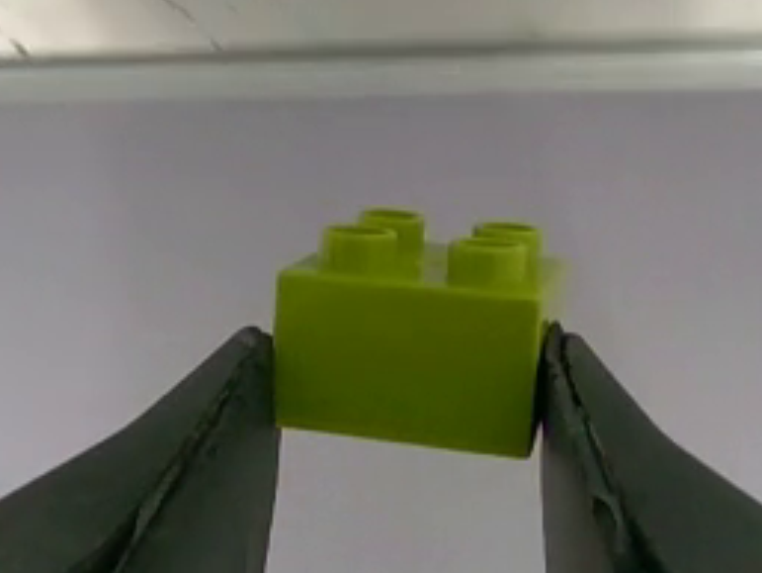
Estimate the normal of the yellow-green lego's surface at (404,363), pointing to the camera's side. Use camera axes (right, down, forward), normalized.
(-0.24, 0.31, -0.92)
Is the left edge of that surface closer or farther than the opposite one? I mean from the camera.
farther
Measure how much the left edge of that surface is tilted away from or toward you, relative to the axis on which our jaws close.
10° away
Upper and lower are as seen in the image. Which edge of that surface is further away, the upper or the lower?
lower
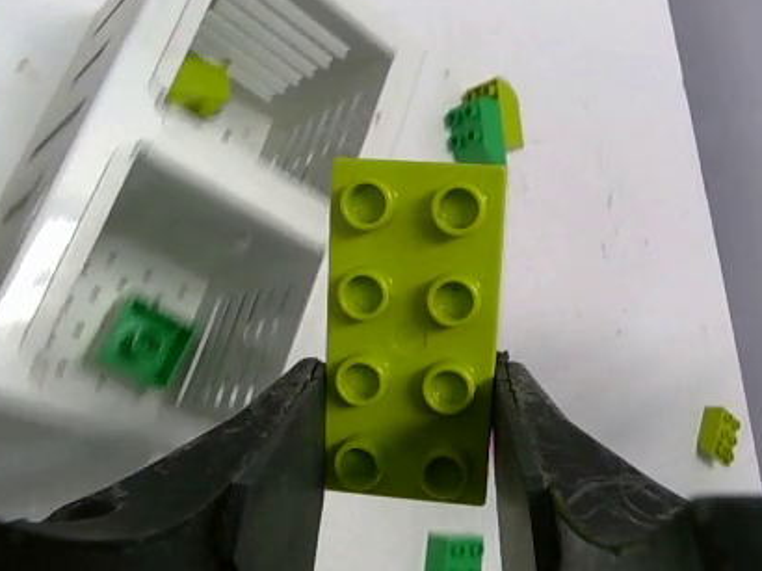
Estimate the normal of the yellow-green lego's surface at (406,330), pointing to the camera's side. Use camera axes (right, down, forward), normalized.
(-0.17, 0.07, -0.98)
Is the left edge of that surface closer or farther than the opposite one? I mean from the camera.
farther
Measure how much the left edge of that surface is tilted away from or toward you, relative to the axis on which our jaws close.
5° away
